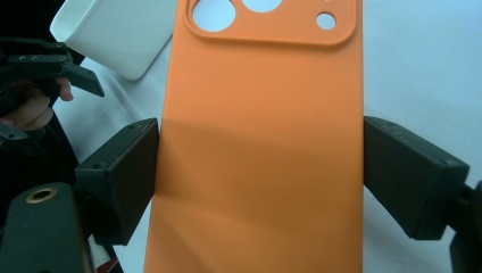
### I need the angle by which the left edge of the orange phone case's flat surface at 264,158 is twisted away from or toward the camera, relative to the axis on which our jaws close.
Away from the camera by 2°

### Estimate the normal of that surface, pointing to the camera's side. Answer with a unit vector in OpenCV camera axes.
(-0.03, -0.10, -0.99)

